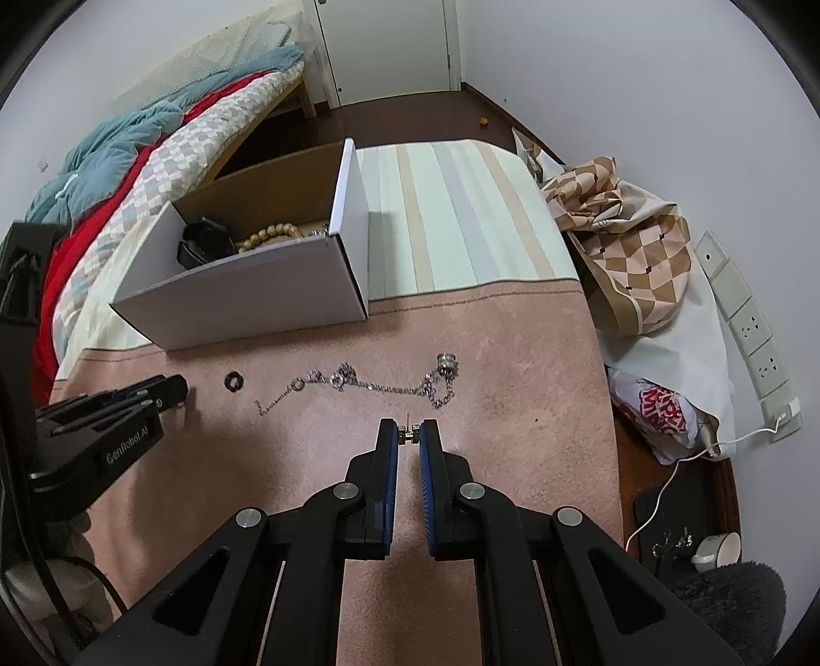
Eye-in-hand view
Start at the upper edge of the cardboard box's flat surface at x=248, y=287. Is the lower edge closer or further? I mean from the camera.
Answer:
further
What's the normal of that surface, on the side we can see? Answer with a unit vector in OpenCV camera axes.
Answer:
x=0.09, y=0.84, z=-0.53
